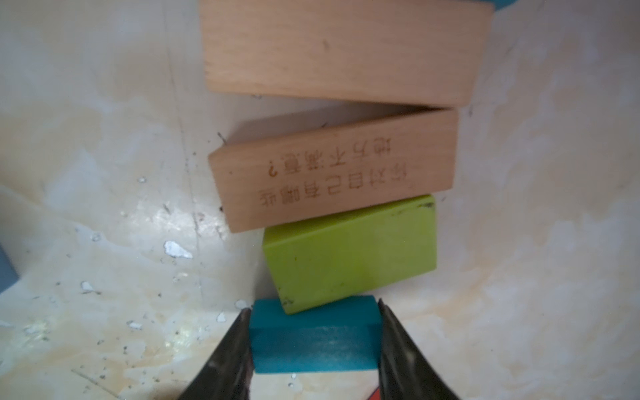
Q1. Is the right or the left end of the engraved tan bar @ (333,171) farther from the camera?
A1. right

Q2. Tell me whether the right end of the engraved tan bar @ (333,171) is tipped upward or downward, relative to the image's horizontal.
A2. up

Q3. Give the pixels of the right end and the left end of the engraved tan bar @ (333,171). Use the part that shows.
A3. (463,143) and (217,197)

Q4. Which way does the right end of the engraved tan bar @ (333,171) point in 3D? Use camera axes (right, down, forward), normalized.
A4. [0.98, -0.20, 0.07]

